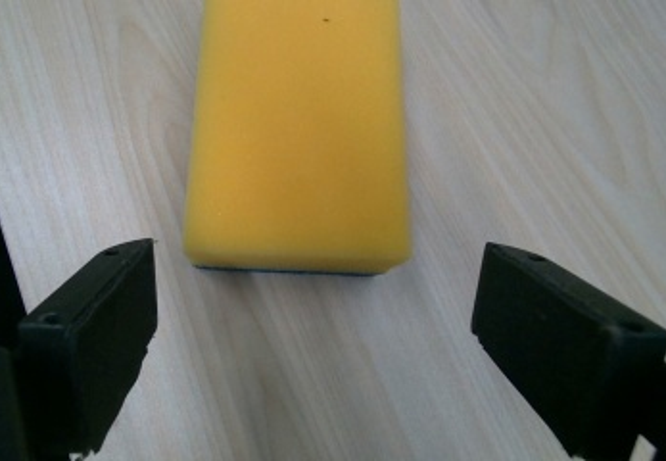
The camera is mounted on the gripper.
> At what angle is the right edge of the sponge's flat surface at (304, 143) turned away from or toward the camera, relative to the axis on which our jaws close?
4° away
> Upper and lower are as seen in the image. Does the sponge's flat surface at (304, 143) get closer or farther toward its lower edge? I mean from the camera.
closer
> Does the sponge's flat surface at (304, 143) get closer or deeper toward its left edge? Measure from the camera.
closer
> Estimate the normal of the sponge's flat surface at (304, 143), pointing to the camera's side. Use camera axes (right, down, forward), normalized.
x=0.21, y=-0.23, z=-0.95
